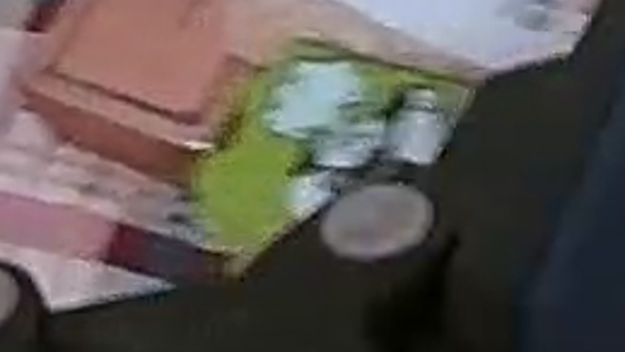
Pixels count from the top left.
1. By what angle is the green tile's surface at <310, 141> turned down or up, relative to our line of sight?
35° up.
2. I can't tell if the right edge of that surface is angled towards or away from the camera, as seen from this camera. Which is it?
Towards the camera.
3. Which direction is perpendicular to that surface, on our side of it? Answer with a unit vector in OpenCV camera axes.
x=-0.30, y=-0.53, z=-0.79
